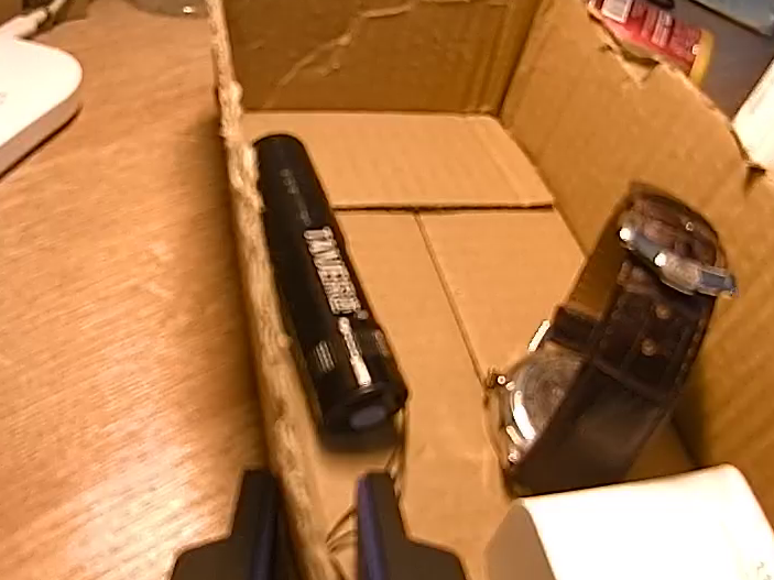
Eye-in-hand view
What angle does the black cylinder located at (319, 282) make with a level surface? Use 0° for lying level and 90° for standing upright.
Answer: 5°.
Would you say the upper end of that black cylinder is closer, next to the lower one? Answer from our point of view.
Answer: No.
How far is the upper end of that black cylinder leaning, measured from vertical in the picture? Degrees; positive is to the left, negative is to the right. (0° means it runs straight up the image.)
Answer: 18
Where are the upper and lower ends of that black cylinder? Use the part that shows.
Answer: (270, 135) and (368, 430)
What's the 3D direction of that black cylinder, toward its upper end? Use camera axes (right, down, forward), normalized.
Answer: (-0.31, -0.78, 0.54)
